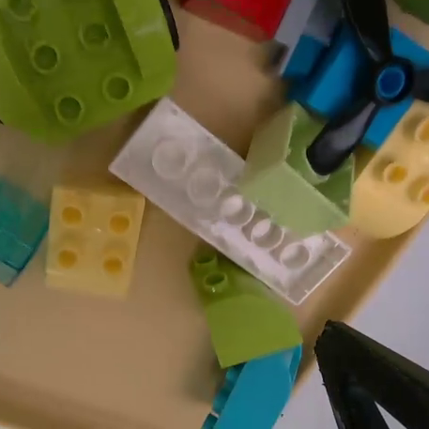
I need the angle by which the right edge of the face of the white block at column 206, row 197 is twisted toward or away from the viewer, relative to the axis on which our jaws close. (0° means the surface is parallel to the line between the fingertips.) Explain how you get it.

Normal (right, down, forward): (0.22, 0.34, -0.91)
Line between the fingertips: (0.98, -0.01, 0.18)
Result: 3 deg away.

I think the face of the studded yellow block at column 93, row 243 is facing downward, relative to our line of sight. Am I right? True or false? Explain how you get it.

Normal (right, down, forward): (0.21, 0.31, -0.93)
Result: True.

